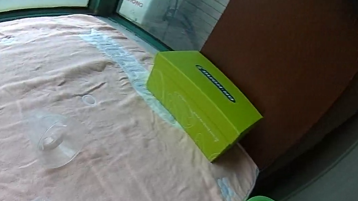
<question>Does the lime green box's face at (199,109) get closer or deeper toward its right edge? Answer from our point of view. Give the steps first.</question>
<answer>Normal (right, down, forward): x=-0.62, y=0.19, z=-0.76
Result: Closer.</answer>
